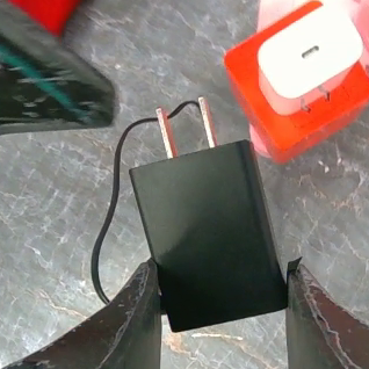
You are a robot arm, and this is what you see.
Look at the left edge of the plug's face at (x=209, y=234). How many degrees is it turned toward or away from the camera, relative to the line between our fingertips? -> Away from the camera by 4 degrees
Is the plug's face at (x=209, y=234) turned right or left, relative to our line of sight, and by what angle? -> Left by 7 degrees
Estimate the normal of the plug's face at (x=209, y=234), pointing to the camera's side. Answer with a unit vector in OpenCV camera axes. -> [-0.17, -0.02, -0.98]
